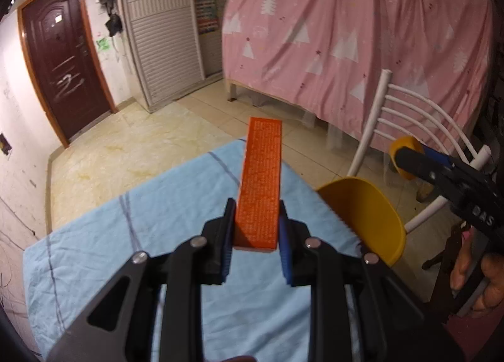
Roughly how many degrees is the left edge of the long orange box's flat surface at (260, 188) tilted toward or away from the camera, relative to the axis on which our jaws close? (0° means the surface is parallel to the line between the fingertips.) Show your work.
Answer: Normal (right, down, forward): (0.01, -0.43, -0.90)
Line between the fingertips: (1.00, 0.01, 0.00)
Result: 1 deg toward
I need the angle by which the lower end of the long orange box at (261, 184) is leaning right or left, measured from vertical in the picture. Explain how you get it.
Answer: Ends: lower (255, 251); upper (266, 118)
Result: 5 deg left
